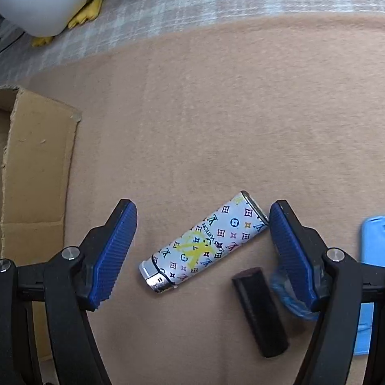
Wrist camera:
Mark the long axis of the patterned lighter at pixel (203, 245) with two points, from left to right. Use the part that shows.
(145, 280) and (258, 206)
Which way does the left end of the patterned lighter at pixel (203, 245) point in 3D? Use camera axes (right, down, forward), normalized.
(-0.78, 0.58, 0.23)
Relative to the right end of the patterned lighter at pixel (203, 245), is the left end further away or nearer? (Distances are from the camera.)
further away
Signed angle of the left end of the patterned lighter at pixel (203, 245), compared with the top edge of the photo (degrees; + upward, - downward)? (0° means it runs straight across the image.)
-33
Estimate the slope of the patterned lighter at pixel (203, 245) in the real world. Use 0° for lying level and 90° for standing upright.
8 degrees
